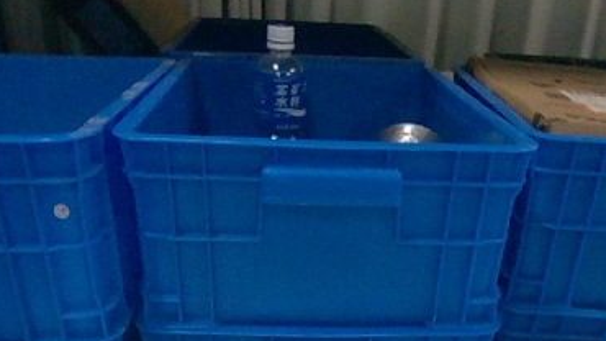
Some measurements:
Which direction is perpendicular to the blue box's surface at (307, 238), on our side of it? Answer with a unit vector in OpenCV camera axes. x=0.04, y=0.32, z=-0.95
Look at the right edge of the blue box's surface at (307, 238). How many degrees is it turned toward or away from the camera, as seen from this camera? Away by 3°.
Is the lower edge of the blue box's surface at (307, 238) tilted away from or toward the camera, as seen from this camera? Away.
